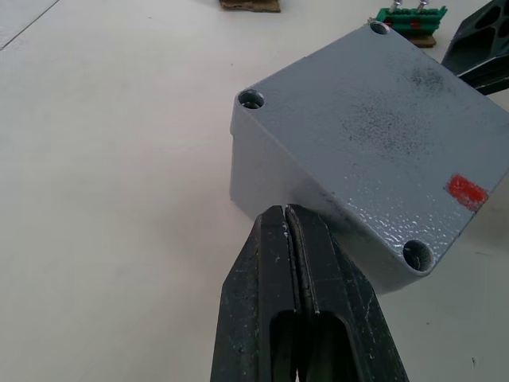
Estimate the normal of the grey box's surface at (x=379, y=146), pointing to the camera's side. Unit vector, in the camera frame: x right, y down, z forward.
x=0.14, y=-0.48, z=-0.87
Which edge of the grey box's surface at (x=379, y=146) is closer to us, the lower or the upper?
Lower
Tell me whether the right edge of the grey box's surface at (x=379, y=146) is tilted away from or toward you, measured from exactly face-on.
Away
